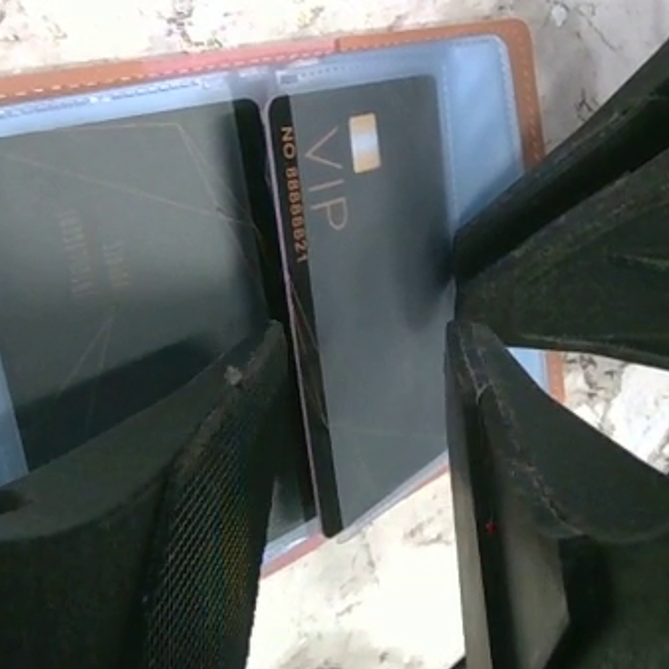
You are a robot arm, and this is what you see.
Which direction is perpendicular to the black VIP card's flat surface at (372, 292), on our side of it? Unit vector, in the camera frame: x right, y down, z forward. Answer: [0.67, 0.12, -0.74]
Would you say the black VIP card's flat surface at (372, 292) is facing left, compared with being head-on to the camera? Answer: Nope.
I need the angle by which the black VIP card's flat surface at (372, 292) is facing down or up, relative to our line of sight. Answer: Down by 7 degrees.
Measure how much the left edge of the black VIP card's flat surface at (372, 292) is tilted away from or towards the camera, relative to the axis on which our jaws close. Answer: Towards by 46 degrees.
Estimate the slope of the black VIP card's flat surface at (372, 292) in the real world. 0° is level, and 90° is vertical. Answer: 6 degrees.
